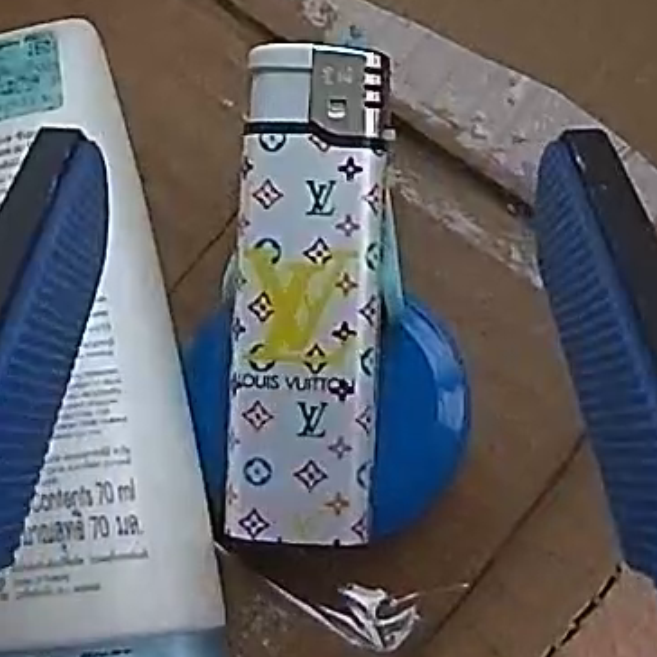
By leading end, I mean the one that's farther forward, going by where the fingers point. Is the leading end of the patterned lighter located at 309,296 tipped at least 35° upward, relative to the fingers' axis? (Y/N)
Y
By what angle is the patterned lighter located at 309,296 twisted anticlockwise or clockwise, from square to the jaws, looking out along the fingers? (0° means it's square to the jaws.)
5° clockwise
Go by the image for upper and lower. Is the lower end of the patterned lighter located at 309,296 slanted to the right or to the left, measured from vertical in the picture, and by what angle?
4° to the left
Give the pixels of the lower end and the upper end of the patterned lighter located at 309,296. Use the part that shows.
291,545 and 327,45
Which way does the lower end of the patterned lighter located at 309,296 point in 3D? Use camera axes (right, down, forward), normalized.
[-0.07, 1.00, 0.02]
